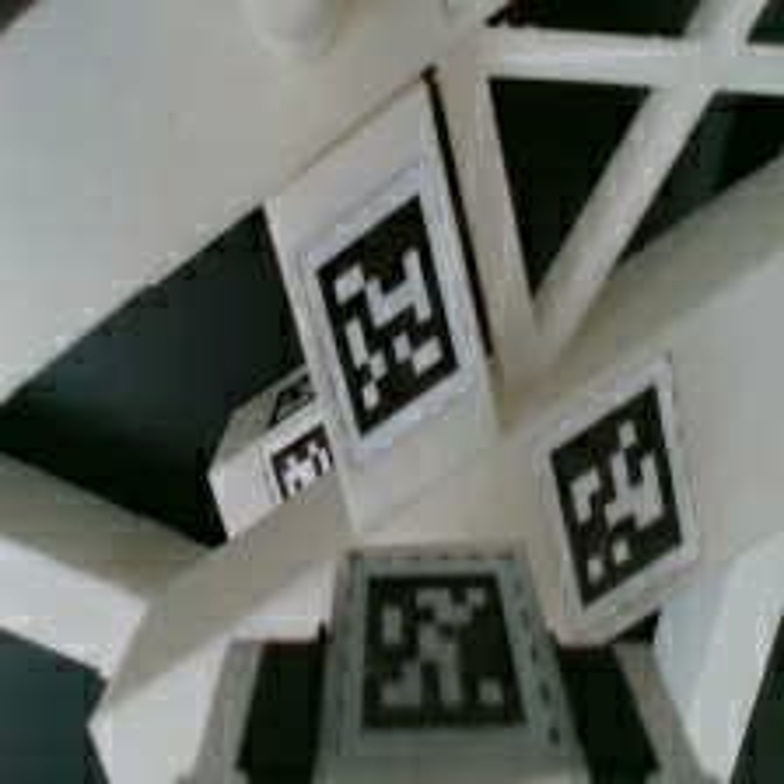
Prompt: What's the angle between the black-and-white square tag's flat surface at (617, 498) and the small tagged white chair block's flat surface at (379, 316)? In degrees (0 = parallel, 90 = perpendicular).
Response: 2 degrees

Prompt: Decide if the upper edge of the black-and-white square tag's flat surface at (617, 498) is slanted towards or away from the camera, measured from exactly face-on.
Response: Towards

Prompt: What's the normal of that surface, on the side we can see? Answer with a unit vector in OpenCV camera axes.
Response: [0.00, 0.27, -0.96]

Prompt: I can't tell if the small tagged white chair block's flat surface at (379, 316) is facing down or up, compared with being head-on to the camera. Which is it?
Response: Down

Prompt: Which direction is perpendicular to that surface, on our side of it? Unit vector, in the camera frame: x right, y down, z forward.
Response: [0.00, 0.24, -0.97]

